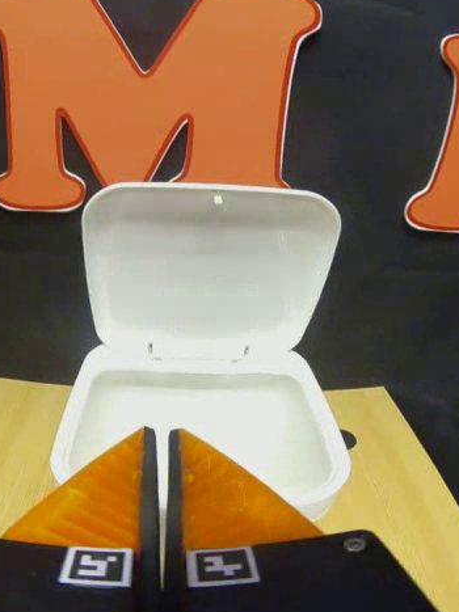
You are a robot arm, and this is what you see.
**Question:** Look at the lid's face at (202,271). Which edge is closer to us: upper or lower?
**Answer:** The upper edge

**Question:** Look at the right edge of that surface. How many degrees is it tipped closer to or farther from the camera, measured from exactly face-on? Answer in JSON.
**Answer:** {"direction": "farther", "degrees": 3}

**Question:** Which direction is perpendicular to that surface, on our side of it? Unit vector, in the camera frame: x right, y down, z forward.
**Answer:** (0.10, 0.57, -0.82)

